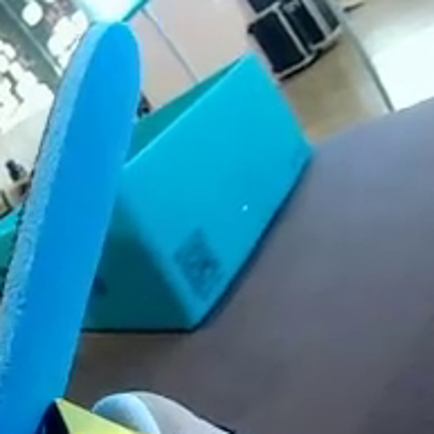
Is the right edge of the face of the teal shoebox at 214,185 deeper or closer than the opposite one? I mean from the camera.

Deeper

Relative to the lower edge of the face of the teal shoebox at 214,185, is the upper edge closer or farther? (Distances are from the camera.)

Farther

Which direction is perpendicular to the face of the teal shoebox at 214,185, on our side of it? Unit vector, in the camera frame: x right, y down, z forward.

x=0.73, y=-0.20, z=-0.65

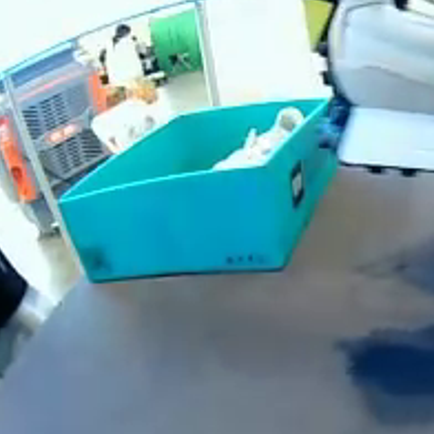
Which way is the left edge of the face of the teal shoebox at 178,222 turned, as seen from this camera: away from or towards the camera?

Away

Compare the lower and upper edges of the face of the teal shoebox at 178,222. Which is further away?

The lower edge

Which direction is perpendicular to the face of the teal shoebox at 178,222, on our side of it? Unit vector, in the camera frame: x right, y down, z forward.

x=-0.34, y=0.48, z=-0.81

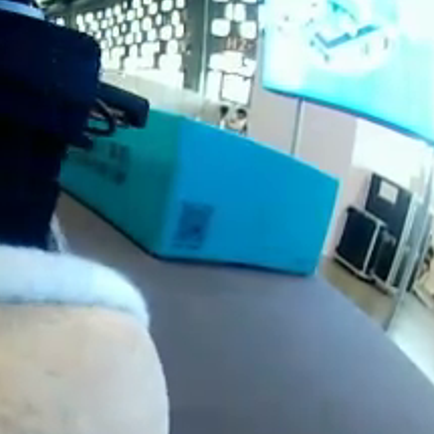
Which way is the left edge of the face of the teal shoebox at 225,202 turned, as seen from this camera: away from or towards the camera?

Towards

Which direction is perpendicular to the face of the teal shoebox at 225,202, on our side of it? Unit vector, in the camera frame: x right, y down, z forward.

x=0.64, y=0.34, z=-0.69

